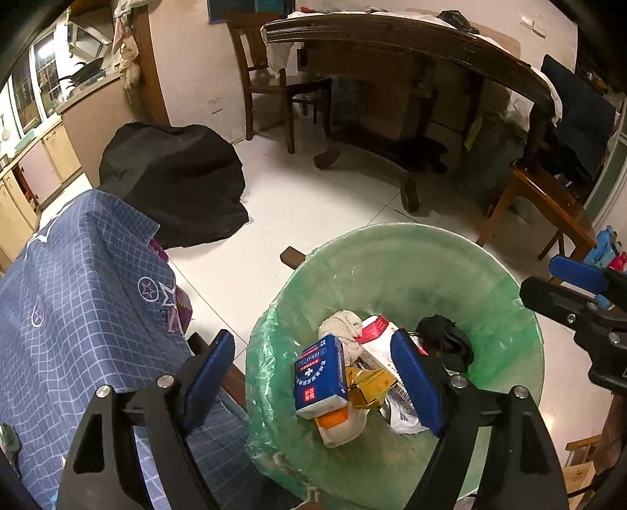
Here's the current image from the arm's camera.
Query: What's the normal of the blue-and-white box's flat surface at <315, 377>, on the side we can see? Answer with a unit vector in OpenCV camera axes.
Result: x=-0.51, y=-0.75, z=-0.42
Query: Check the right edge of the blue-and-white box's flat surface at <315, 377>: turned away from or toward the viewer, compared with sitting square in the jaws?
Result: Toward.
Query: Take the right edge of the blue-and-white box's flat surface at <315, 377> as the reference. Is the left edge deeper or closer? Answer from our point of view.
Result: Deeper.
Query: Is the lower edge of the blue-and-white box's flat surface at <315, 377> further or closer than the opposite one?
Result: Closer.
